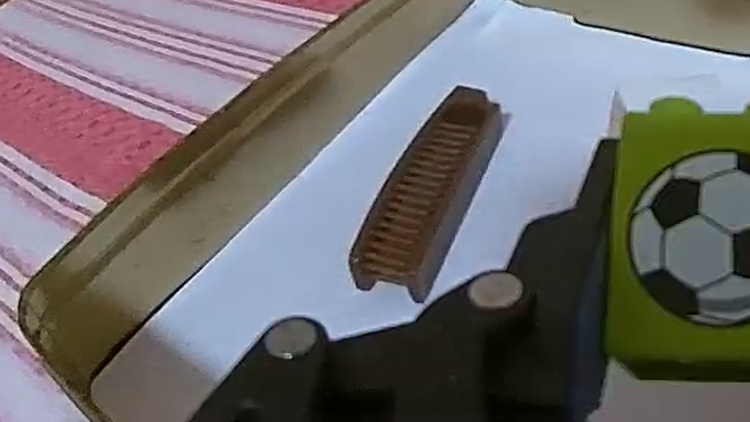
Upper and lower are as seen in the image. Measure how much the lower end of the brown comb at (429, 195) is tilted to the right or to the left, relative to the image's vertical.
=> 28 degrees left
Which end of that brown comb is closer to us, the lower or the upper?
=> lower
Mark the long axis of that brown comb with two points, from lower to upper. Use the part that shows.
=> (375, 300) and (486, 90)
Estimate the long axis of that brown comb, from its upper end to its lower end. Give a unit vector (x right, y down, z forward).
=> [-0.42, 0.67, -0.61]
